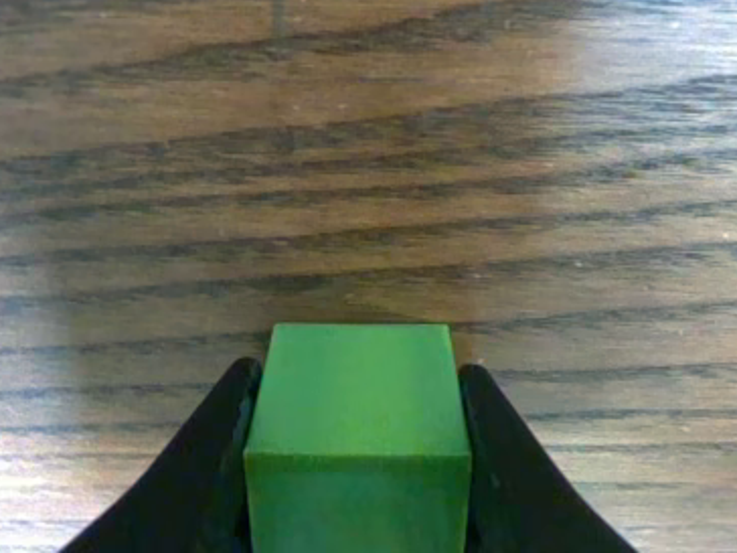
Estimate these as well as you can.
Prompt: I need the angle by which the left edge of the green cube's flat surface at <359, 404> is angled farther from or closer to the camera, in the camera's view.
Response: Closer by 1 degree

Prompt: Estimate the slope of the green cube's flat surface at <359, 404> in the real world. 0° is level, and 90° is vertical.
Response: 86 degrees

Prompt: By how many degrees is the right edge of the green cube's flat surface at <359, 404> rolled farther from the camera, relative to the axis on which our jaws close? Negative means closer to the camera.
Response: -1

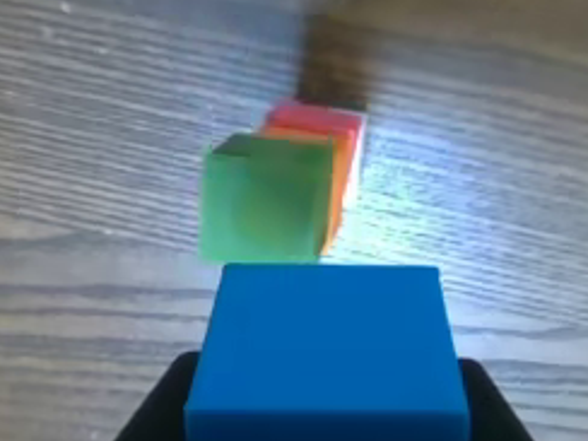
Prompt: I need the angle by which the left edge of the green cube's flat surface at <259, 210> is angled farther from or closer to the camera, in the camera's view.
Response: Farther by 12 degrees

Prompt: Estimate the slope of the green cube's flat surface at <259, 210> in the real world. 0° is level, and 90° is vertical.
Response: 5 degrees

